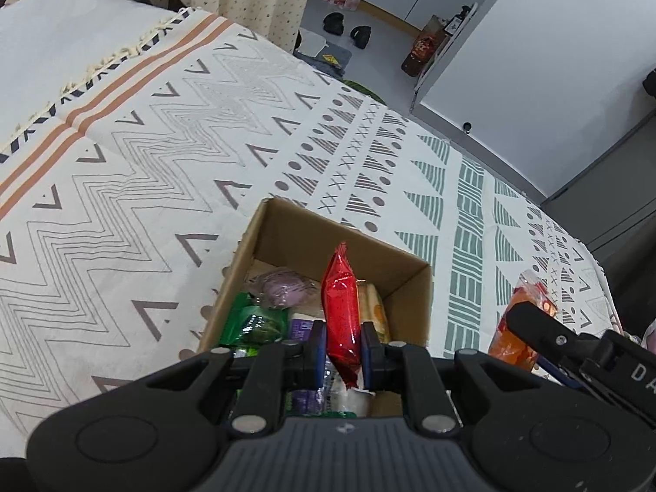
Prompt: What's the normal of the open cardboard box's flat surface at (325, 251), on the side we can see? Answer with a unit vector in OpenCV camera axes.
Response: [-0.21, 0.76, -0.61]

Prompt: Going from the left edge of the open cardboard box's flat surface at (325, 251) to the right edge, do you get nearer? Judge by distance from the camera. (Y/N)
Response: Y

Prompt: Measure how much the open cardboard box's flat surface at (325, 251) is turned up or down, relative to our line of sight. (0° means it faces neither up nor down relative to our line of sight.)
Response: 52° down.

